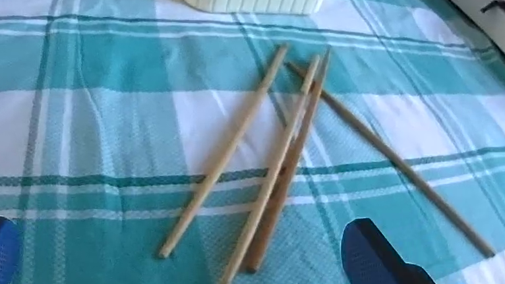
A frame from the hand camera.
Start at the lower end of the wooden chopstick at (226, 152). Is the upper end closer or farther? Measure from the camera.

Farther.

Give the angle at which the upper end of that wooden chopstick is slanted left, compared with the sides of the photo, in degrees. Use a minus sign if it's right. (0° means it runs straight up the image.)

-31

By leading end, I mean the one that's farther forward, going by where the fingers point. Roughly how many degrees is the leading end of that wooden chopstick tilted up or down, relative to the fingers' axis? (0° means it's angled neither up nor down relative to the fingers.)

25 deg up.

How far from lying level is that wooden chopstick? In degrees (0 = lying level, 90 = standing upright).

1 deg.

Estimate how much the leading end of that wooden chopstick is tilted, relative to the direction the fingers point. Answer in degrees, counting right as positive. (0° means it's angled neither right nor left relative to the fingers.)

30

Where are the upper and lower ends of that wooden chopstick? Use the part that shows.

(288, 44) and (161, 258)

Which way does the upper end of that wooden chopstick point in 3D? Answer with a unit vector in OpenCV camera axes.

[0.34, -0.63, 0.70]

